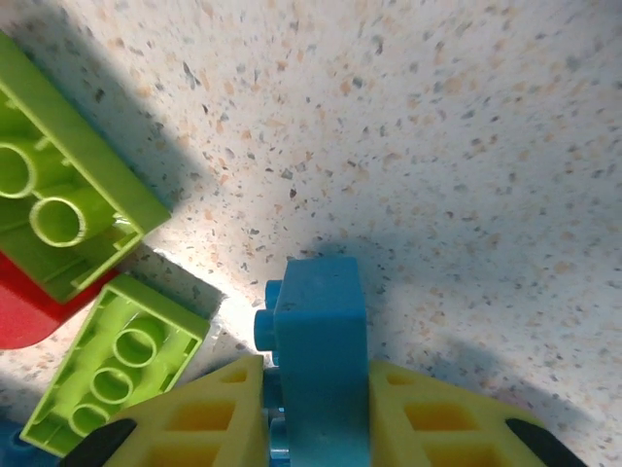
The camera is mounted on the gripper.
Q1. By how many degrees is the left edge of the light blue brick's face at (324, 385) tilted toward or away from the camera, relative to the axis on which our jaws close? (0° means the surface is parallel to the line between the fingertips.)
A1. 1 degree away from the camera

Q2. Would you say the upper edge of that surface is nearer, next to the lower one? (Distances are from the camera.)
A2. yes

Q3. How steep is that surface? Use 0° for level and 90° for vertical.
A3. 1 degree

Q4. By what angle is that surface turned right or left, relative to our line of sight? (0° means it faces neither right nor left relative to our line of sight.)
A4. 0 degrees

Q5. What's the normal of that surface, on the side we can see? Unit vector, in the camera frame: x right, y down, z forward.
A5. [-0.03, 0.27, -0.96]

